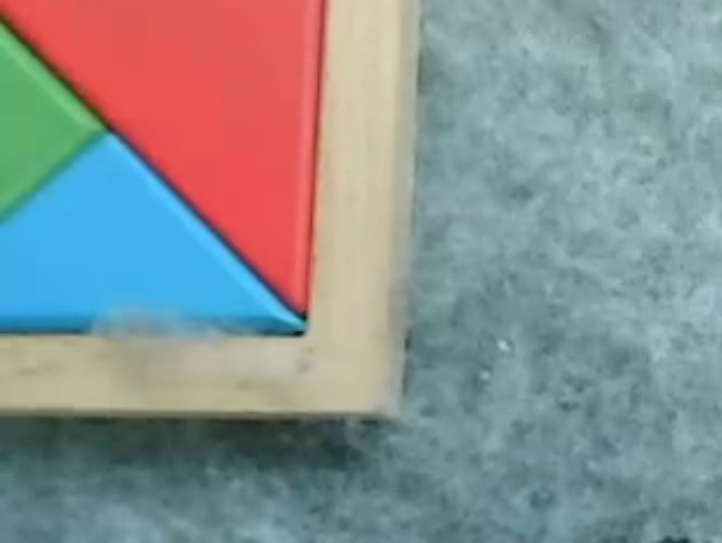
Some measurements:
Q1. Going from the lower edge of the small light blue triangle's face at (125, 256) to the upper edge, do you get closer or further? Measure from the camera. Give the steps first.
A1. Normal (right, down, forward): [-0.27, -0.21, -0.94]
Result: Further.

